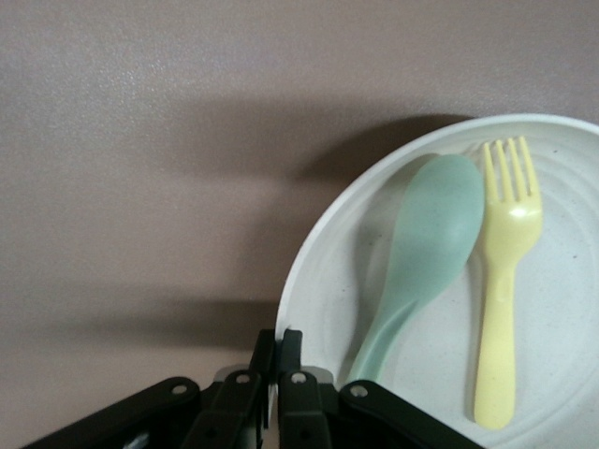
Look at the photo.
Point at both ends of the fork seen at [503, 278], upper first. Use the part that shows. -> [514, 137] and [490, 428]
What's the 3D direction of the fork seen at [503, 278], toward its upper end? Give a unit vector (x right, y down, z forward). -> x=-0.10, y=-0.95, z=-0.30
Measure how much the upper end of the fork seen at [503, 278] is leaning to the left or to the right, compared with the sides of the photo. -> right by 5°
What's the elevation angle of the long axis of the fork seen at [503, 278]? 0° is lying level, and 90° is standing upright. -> 1°
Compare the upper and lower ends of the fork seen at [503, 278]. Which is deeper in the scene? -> lower
